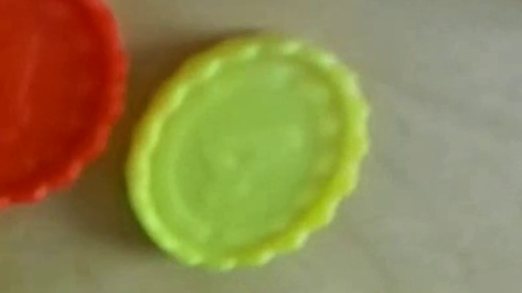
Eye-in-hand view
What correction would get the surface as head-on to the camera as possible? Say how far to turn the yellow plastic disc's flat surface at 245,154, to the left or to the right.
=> turn it to the left by 23°
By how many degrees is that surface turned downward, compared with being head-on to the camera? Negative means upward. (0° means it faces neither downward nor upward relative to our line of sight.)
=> 19
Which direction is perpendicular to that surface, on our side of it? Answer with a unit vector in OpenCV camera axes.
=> (0.39, 0.30, -0.87)
